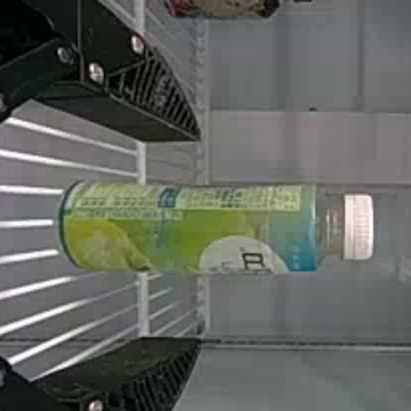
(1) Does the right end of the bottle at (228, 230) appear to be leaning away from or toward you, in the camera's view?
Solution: toward
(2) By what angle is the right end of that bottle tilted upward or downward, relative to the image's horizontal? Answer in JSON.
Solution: {"direction": "none", "degrees": 0}
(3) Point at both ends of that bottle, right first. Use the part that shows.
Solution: (372, 230) and (58, 229)
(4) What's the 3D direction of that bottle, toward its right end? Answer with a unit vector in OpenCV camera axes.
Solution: (0.97, 0.00, -0.26)
